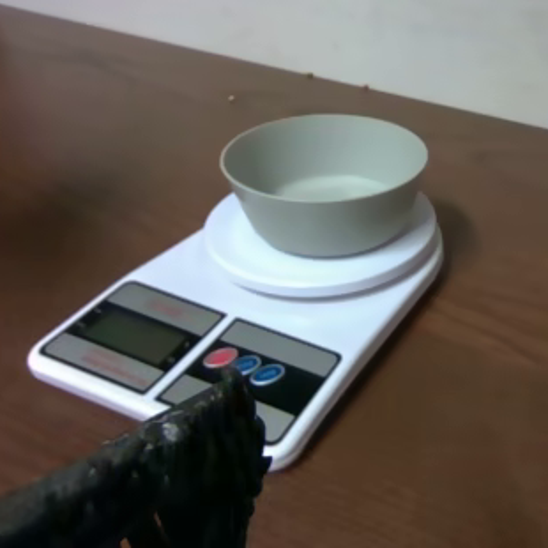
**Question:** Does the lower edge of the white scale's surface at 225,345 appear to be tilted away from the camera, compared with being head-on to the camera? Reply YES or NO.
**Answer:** NO

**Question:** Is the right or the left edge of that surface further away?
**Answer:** Left.

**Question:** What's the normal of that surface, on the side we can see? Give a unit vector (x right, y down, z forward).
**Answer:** (-0.20, -0.74, -0.64)

